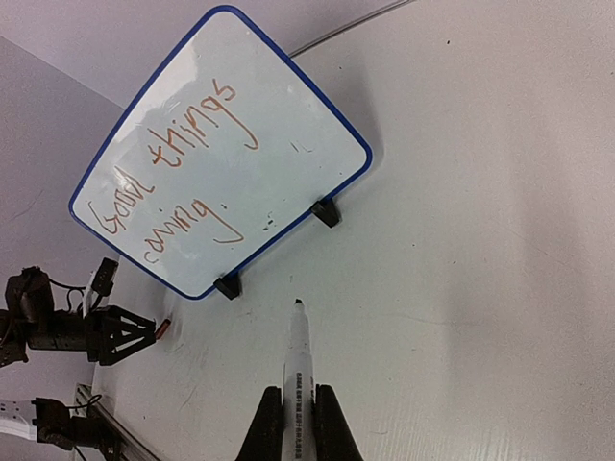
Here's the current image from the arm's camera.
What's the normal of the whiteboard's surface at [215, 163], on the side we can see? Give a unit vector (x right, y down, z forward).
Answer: x=0.06, y=0.59, z=-0.81
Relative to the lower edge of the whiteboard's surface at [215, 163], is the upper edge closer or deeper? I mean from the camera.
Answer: closer
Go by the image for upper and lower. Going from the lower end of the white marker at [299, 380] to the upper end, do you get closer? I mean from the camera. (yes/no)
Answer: no
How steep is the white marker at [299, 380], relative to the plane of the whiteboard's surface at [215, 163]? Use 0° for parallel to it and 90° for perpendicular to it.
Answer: 71 degrees
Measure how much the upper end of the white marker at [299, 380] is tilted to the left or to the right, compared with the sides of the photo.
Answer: 1 degree to the right
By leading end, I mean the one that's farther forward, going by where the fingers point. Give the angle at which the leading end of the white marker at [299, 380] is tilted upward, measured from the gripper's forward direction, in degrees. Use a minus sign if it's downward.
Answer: -9
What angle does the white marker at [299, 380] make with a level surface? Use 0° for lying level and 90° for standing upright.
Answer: 34 degrees
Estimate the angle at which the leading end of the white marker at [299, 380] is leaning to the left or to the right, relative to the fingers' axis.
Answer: 1 degree to the right
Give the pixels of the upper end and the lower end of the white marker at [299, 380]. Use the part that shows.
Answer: [300, 300] and [297, 460]
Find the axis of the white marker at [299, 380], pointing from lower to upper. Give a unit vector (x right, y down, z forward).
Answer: x=-0.01, y=-0.30, z=0.96
